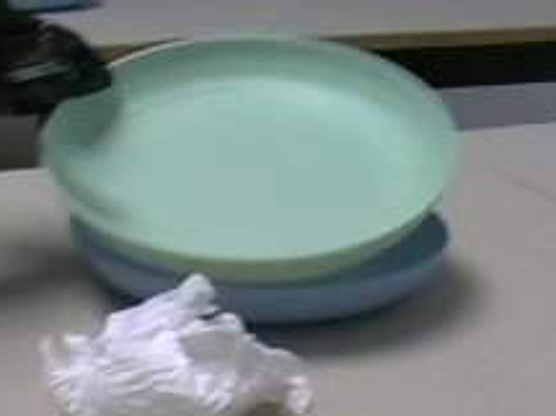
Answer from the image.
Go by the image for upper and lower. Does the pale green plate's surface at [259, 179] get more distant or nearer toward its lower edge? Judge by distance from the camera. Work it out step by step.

Normal (right, down, forward): x=0.05, y=-0.76, z=-0.65
Result: Nearer

